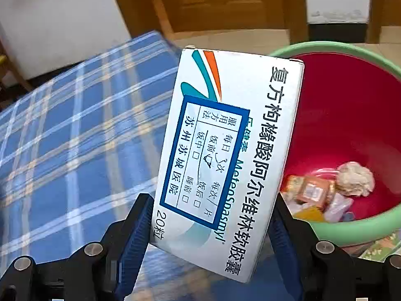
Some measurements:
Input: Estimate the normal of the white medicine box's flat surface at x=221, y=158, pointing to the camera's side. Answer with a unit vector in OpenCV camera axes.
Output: (-0.42, 0.03, -0.91)
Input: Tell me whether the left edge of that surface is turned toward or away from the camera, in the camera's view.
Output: Away
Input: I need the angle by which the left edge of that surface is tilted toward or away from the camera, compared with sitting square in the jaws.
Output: 22 degrees away
